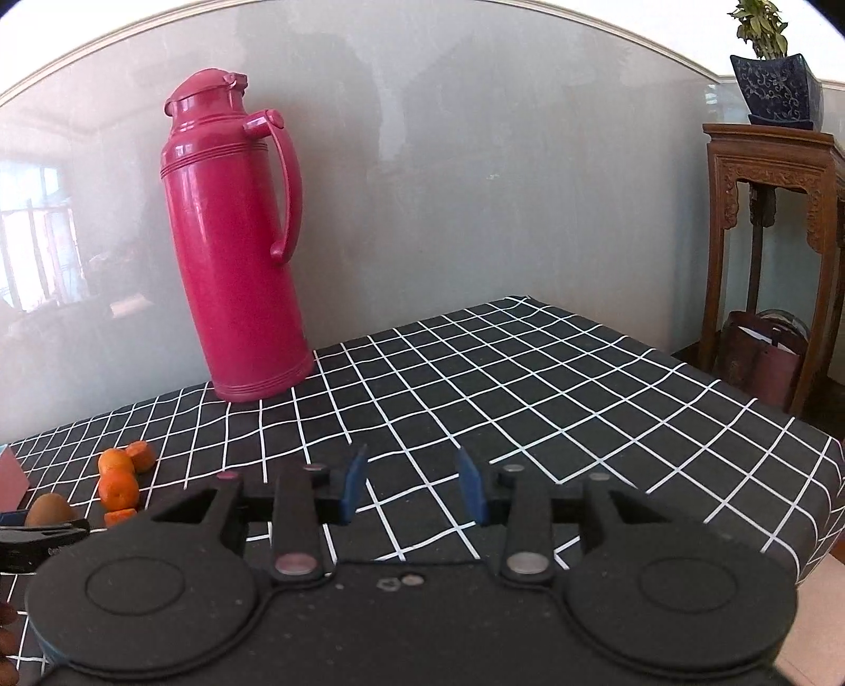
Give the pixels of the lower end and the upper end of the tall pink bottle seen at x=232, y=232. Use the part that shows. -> x=266, y=397 and x=218, y=67
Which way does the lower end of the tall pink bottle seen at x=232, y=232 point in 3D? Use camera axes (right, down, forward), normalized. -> x=0.09, y=0.94, z=0.33
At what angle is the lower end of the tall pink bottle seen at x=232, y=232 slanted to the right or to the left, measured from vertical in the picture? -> 8 degrees right
